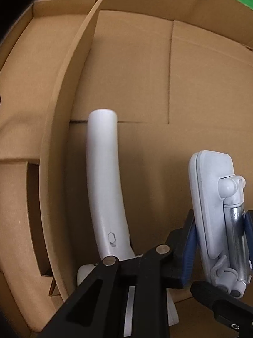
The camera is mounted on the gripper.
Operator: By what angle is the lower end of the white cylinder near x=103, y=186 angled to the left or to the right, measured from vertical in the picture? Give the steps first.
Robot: Ends: lower x=119, y=261; upper x=101, y=109
Result: Right by 7 degrees.
